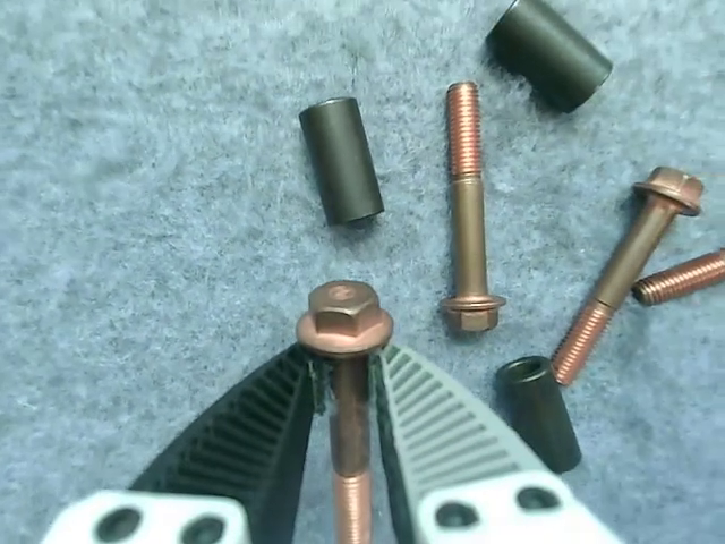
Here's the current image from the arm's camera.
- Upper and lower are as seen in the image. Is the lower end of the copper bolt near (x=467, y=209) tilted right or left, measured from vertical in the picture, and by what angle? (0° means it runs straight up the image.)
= right by 2°
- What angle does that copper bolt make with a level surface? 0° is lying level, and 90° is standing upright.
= 5°
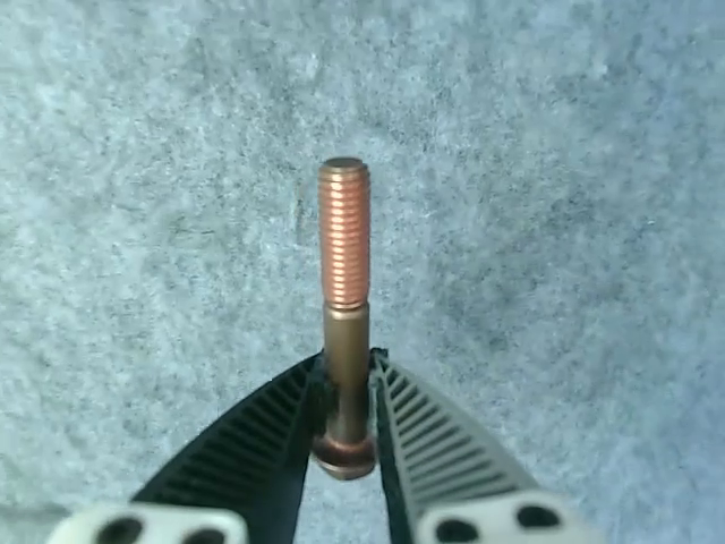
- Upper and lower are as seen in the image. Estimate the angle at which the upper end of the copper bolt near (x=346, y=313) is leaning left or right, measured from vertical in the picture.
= left by 1°
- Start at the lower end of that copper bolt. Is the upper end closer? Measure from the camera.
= yes
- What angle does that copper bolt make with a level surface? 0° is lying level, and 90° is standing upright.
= 5°
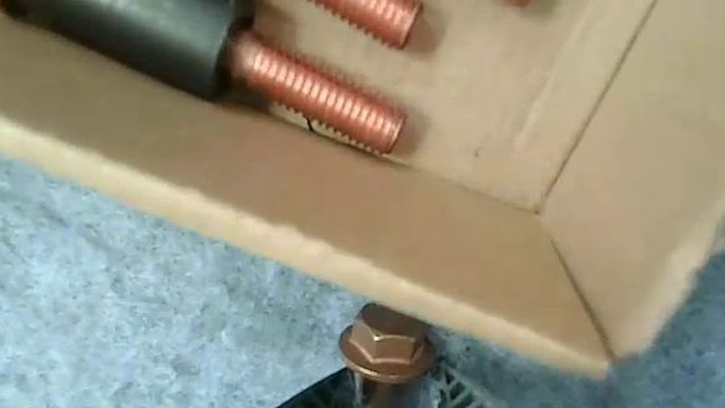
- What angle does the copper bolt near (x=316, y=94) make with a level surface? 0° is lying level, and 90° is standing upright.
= 3°
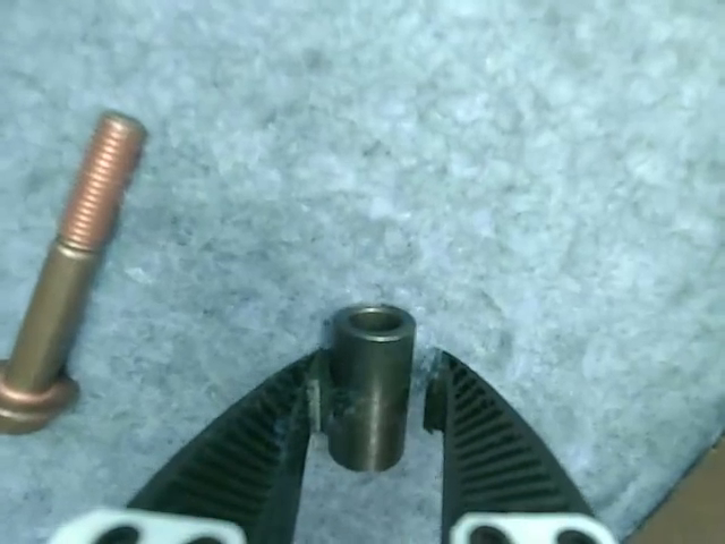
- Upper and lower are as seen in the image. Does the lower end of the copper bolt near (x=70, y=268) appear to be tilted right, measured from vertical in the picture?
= no
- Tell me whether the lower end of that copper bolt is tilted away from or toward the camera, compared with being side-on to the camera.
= away
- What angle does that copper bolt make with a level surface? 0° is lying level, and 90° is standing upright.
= 4°
